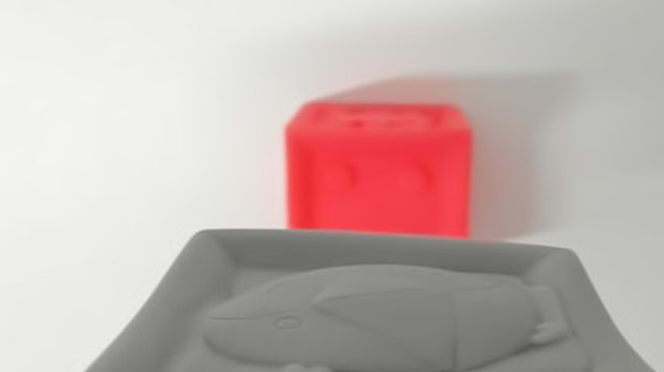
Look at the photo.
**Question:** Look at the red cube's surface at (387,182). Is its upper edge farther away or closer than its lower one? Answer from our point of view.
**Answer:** closer

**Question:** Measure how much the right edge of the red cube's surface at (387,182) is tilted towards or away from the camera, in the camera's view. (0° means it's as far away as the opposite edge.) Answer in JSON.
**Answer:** {"direction": "towards", "degrees": 3}

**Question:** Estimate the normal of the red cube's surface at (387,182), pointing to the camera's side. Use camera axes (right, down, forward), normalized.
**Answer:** [-0.12, 0.20, -0.97]

